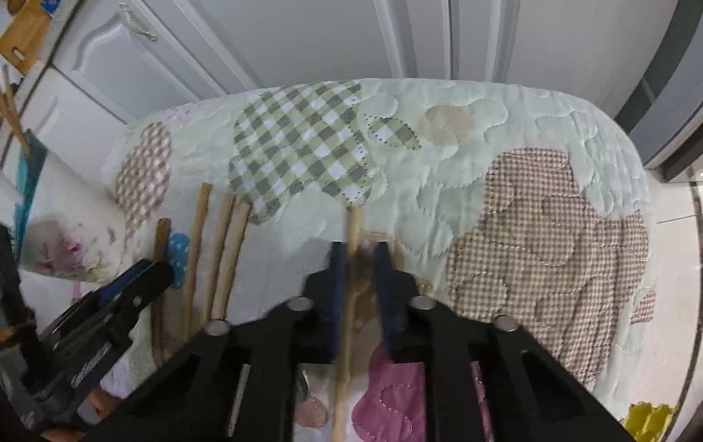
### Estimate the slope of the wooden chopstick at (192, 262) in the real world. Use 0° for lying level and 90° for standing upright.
1°

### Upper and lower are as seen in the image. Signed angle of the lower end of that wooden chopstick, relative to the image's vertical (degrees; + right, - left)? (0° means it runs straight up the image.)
-8

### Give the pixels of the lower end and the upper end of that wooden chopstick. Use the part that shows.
(186, 342) and (207, 182)

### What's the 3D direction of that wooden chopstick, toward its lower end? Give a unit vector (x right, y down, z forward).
x=-0.08, y=0.97, z=-0.21

